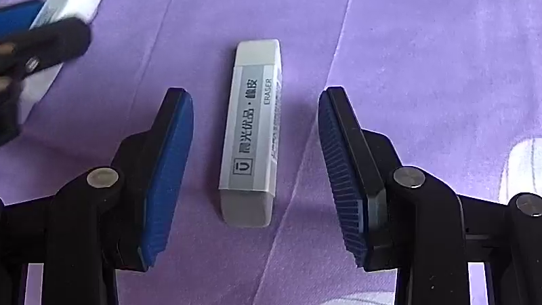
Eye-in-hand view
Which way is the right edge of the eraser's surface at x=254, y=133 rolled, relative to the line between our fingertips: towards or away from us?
towards

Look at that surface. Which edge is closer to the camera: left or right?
right

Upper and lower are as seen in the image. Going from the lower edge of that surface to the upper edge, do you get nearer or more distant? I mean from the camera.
more distant

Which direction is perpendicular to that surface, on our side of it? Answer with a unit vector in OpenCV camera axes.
x=-0.25, y=-0.26, z=-0.93

